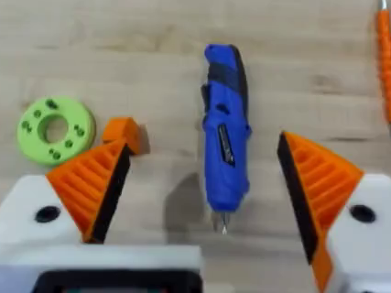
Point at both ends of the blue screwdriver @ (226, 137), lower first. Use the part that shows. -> (227, 233) and (225, 43)
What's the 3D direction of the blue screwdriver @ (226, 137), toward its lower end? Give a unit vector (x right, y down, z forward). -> x=-0.02, y=0.97, z=-0.25
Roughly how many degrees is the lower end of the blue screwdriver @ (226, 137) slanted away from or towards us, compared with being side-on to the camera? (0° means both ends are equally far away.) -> 17 degrees towards.
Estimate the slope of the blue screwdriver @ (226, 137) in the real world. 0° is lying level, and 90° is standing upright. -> 2 degrees.
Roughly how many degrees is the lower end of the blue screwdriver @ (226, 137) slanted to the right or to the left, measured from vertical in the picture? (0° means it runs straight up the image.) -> 1 degree right.
